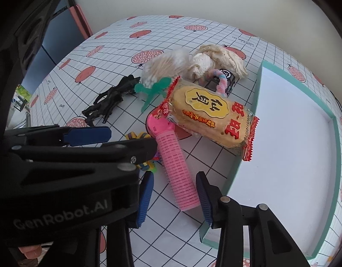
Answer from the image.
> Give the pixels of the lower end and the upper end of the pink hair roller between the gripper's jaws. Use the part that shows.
(190, 209) and (158, 112)
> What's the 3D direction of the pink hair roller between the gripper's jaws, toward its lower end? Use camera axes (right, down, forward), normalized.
x=0.30, y=0.90, z=-0.31
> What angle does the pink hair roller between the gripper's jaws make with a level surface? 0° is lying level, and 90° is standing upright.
7°
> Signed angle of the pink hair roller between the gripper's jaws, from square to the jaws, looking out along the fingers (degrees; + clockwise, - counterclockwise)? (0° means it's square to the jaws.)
-21
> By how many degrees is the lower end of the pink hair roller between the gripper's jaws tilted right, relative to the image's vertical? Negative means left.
18
